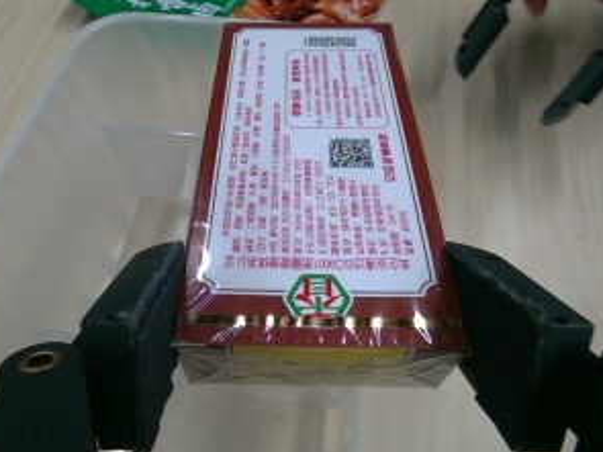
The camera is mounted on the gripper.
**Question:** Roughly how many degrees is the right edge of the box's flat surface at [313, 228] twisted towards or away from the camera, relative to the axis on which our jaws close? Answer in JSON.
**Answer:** {"direction": "none", "degrees": 0}

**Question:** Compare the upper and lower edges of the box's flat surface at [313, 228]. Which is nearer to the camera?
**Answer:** Lower.

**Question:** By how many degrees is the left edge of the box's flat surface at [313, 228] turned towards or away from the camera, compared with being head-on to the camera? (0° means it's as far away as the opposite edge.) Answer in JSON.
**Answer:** {"direction": "towards", "degrees": 5}

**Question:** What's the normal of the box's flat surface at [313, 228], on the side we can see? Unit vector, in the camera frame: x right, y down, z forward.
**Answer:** x=0.05, y=-0.57, z=-0.82

